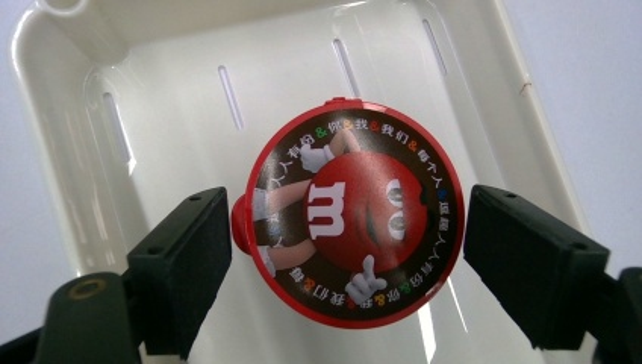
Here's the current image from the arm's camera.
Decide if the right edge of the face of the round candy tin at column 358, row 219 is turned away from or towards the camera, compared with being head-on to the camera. Away from the camera.
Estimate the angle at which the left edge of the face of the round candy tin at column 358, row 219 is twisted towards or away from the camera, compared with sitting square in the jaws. Towards the camera by 6°.
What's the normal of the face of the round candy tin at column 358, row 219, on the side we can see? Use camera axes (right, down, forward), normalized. (0.11, -0.10, -0.99)
